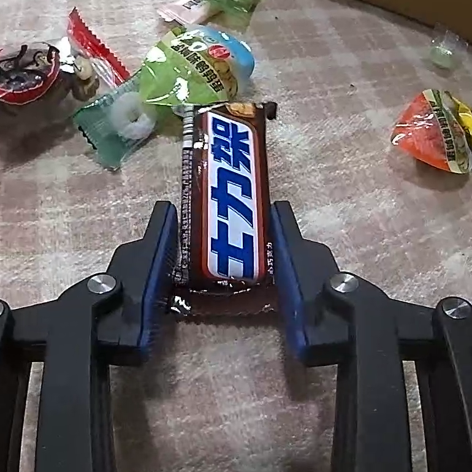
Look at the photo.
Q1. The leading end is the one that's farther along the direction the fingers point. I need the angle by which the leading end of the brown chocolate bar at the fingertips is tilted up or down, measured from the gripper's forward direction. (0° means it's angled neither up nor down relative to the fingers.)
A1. up by 44°

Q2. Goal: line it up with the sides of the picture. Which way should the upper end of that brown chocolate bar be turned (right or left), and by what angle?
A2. turn it right by 3°

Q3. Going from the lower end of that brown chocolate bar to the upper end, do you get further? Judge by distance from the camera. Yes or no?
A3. yes

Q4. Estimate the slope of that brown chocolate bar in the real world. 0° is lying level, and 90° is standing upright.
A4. 8°

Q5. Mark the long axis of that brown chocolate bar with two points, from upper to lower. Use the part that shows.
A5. x=220, y=103 and x=231, y=314

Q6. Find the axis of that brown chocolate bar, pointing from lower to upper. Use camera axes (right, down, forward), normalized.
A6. (-0.06, -0.98, 0.21)

